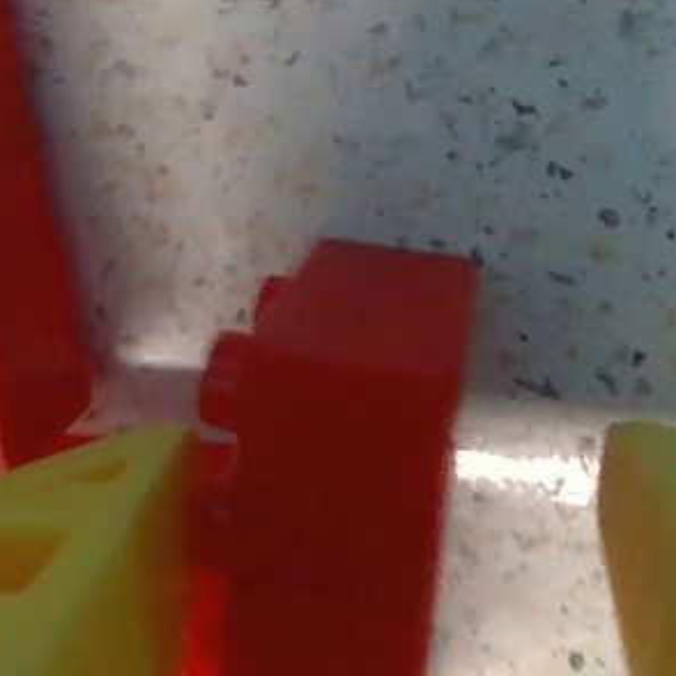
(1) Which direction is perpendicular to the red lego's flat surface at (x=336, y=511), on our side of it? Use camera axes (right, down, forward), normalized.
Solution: x=-0.15, y=0.40, z=-0.90
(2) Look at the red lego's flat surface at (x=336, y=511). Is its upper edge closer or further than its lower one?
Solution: closer
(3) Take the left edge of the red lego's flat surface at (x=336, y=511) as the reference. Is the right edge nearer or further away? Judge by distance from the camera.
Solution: nearer
